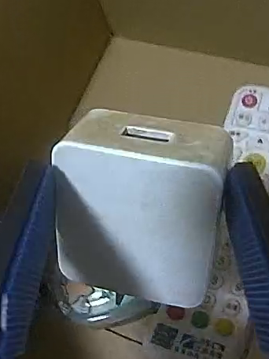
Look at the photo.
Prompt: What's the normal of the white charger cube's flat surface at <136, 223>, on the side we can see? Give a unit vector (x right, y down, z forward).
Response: (-0.21, 0.49, -0.84)

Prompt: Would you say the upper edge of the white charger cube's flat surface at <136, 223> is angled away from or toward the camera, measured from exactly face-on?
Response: toward the camera

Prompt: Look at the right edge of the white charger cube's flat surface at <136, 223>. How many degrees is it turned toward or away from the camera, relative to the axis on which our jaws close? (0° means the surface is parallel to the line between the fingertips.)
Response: 12 degrees toward the camera

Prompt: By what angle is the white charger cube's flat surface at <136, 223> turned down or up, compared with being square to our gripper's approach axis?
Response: 1 degree down

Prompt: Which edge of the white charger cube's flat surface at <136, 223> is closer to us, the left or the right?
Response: the right edge

